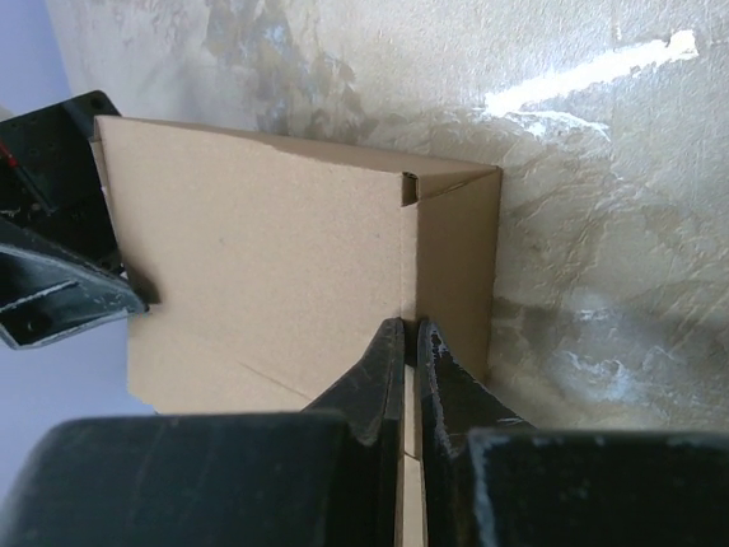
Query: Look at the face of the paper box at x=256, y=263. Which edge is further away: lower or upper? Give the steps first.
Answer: Normal (right, down, forward): [-0.67, 0.25, -0.70]
Result: the lower edge
